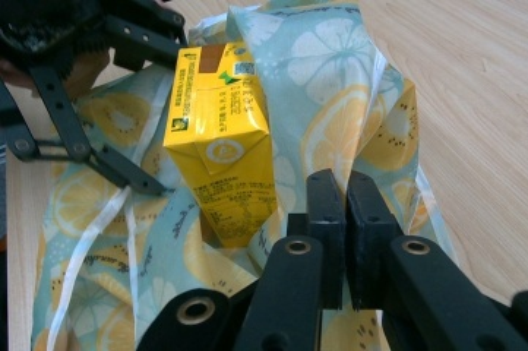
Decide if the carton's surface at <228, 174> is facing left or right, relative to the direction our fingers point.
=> Right.
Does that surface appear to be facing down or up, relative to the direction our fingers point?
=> Down.
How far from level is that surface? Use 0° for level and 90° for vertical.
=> 90°.
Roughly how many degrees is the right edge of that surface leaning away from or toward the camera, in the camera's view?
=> Away from the camera by 5°.
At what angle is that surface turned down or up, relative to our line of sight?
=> Down by 52°.
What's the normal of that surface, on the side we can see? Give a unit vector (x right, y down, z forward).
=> (0.11, 0.79, -0.60)
